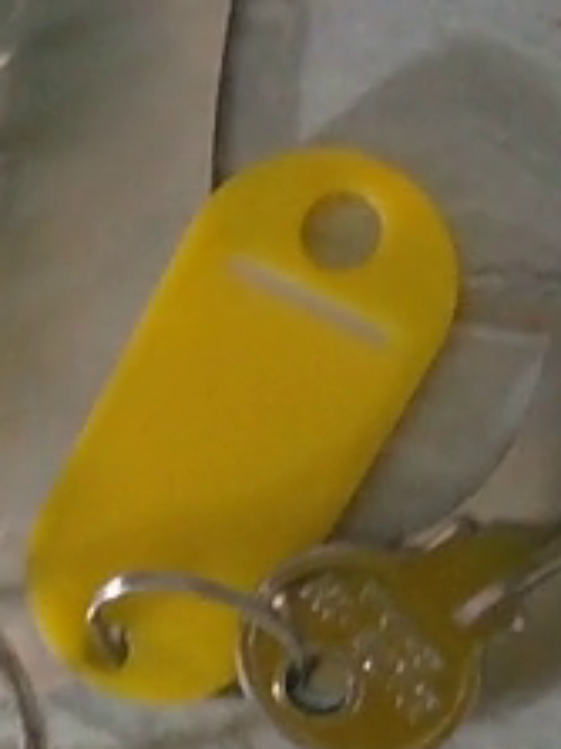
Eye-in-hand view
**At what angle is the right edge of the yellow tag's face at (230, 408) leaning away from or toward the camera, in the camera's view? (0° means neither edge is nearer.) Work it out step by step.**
Normal (right, down, forward): (-0.17, -0.04, -0.98)
Result: 12 degrees toward

